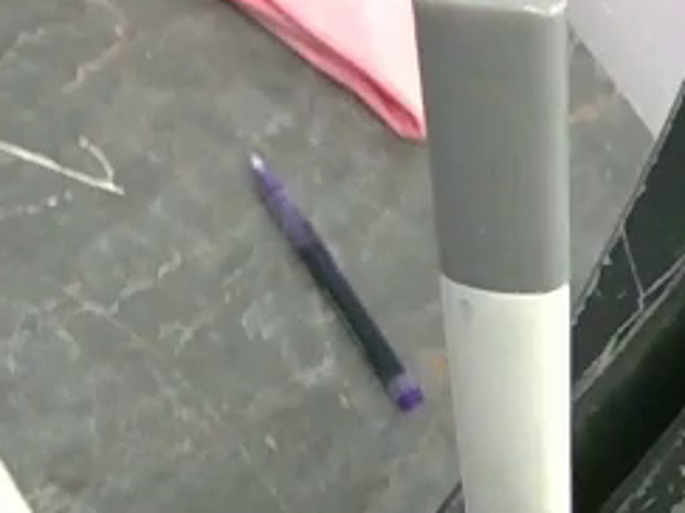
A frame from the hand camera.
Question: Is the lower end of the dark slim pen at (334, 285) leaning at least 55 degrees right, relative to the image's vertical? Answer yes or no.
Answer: No

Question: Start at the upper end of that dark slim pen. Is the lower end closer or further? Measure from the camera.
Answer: Closer

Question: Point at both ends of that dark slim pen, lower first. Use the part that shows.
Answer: (416, 406) and (248, 157)

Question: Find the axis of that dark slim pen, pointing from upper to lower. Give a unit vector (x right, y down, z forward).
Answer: [0.51, 0.76, -0.39]

